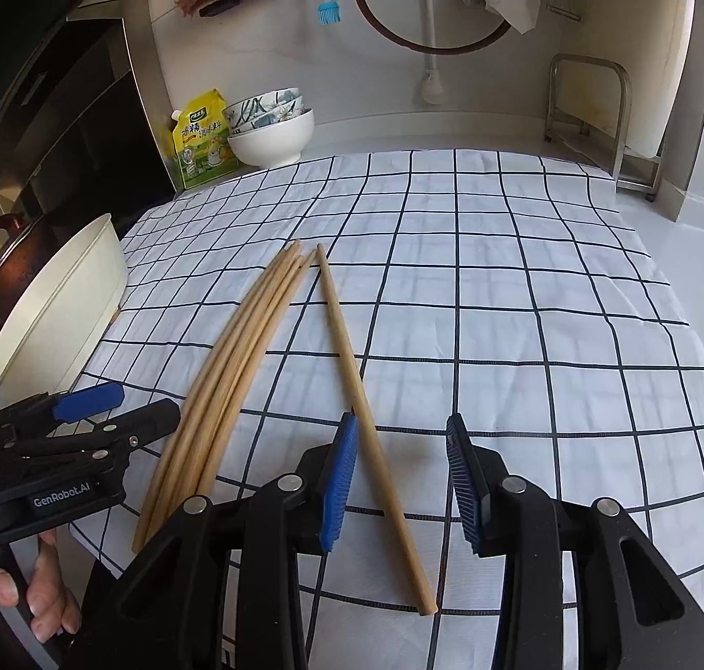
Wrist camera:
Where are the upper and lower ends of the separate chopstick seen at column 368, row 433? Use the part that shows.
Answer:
column 318, row 245 and column 431, row 613
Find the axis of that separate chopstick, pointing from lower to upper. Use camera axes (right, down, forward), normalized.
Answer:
(-0.21, -0.71, 0.67)
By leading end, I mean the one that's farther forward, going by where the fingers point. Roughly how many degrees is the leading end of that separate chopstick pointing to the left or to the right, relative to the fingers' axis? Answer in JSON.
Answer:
{"direction": "left", "degrees": 22}
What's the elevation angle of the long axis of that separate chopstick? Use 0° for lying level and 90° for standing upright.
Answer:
0°
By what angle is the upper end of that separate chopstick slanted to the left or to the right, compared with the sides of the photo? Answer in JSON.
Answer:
{"direction": "left", "degrees": 17}
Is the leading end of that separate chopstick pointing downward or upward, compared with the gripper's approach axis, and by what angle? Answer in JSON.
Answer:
{"direction": "up", "degrees": 36}
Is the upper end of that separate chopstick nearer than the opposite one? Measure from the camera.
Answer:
No
